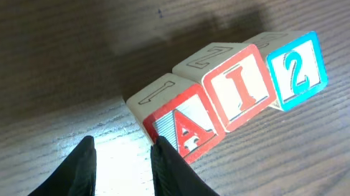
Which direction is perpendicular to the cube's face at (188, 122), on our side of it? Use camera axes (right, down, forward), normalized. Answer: (0.42, 0.22, -0.88)
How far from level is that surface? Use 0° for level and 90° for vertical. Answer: 1 degree
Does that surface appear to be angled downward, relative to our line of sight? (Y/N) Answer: Y
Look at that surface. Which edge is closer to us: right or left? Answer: left
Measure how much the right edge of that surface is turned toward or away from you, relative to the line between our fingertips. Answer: 12 degrees away
